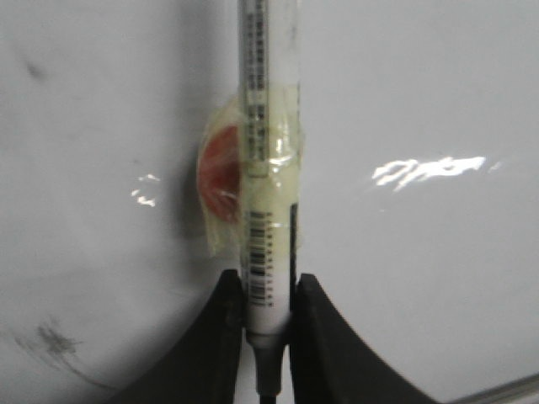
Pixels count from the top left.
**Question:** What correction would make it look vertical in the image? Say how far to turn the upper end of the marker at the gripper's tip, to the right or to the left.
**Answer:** turn it to the left by 1 degree

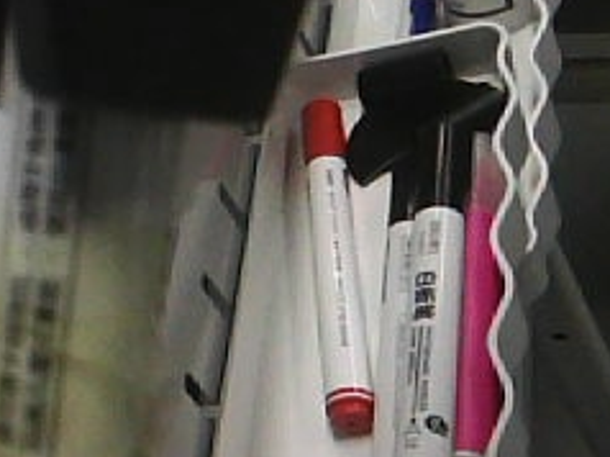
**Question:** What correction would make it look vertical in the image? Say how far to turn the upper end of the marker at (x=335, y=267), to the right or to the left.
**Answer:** turn it to the right by 6 degrees

